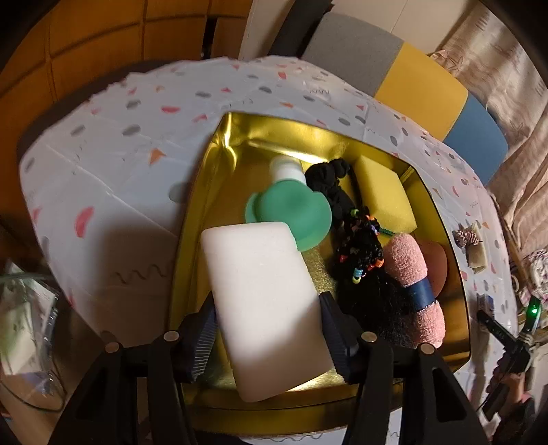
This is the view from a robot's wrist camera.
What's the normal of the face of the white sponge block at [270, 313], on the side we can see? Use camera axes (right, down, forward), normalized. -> [0.23, -0.53, -0.82]
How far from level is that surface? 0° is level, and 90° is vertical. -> 1°.
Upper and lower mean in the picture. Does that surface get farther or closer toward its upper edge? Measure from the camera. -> Farther.
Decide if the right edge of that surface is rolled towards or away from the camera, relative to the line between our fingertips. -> Away.
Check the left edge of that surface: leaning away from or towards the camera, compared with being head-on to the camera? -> Towards.
